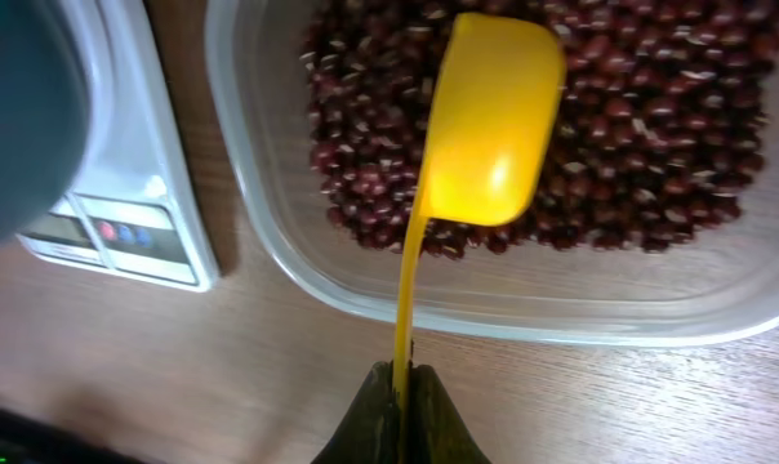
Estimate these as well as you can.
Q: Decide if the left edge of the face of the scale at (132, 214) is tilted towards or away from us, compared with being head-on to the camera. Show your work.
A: Normal (right, down, forward): [-0.34, 0.51, -0.79]
Result: Away
